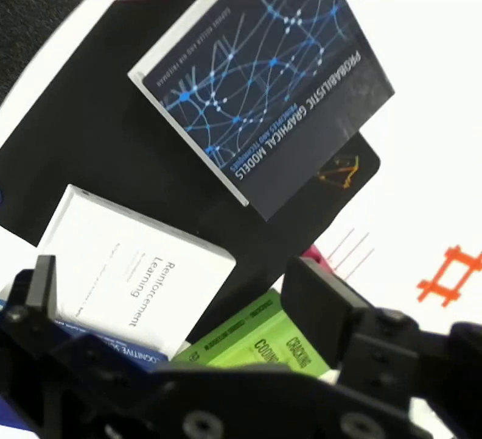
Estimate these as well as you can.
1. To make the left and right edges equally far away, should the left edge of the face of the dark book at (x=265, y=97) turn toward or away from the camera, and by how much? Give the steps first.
Normal (right, down, forward): (0.54, 0.35, -0.76)
Result: Turn it away from the camera by 36 degrees.
